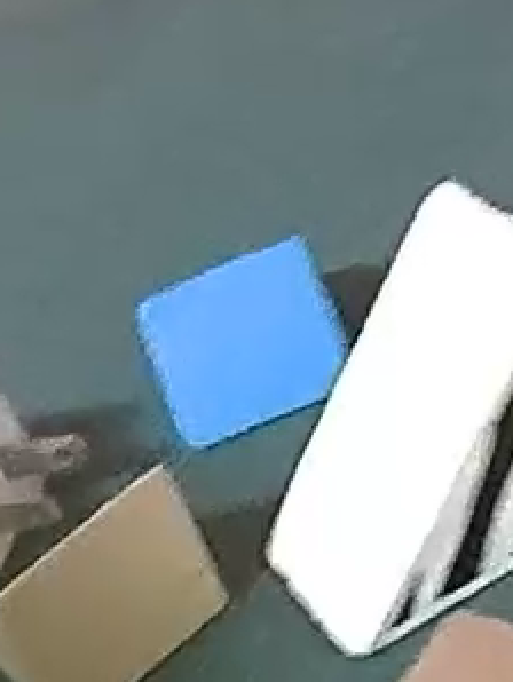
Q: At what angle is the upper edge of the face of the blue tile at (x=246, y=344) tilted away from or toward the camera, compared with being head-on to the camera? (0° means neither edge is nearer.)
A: 6 degrees away.
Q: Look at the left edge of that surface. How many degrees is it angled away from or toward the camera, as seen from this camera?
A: 6 degrees away.
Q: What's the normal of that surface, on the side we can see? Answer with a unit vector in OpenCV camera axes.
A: [-0.10, -0.11, -0.99]
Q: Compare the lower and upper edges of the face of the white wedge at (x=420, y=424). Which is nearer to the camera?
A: Lower.
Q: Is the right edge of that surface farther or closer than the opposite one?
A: Closer.
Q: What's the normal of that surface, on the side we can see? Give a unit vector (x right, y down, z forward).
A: [-0.80, -0.19, -0.57]
